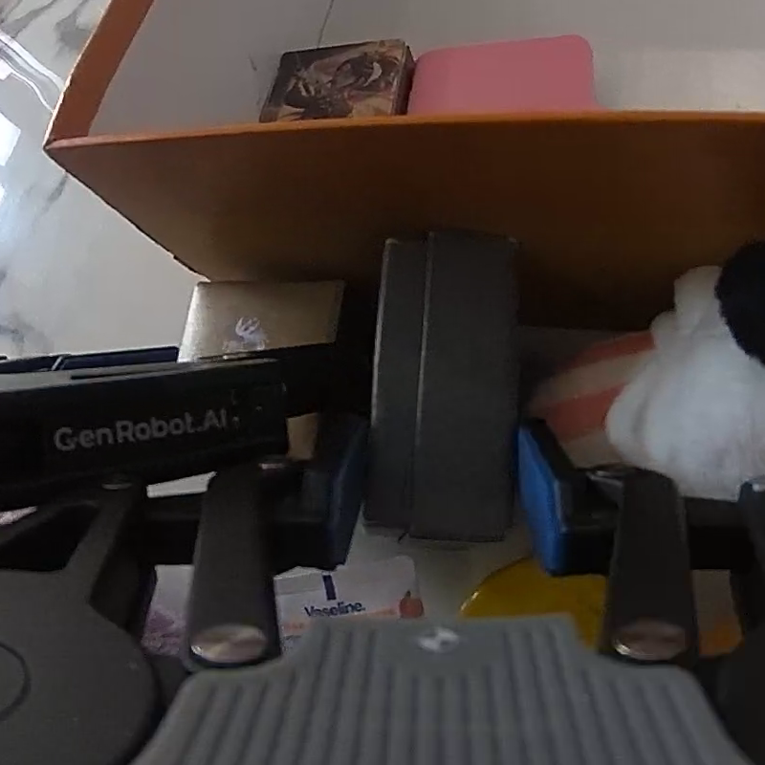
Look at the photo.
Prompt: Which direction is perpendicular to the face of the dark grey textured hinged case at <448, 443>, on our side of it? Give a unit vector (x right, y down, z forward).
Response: [-0.09, -0.24, -0.97]

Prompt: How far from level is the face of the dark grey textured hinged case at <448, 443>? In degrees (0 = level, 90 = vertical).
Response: 17 degrees

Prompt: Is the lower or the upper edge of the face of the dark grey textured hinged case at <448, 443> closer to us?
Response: The lower edge

